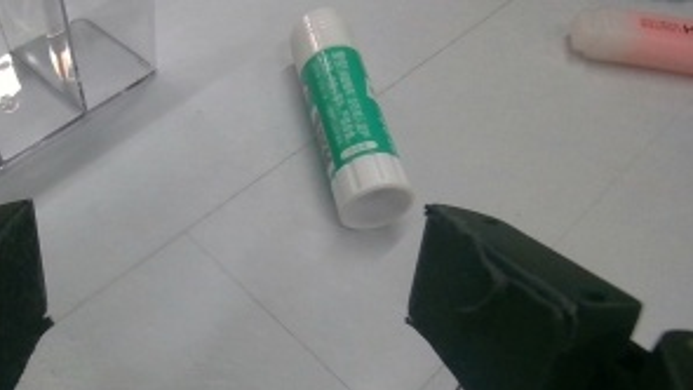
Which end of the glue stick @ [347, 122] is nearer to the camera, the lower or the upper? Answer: The lower end
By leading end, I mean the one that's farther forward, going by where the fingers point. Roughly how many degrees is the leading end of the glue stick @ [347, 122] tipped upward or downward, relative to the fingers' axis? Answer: Upward by 44°
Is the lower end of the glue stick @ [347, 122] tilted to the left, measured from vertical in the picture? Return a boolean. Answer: False
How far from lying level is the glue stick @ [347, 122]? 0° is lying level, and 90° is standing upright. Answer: 1°
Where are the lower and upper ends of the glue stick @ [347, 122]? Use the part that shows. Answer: [381, 225] and [310, 11]
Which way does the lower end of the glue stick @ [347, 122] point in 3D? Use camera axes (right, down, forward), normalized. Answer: (0.25, 0.79, -0.56)
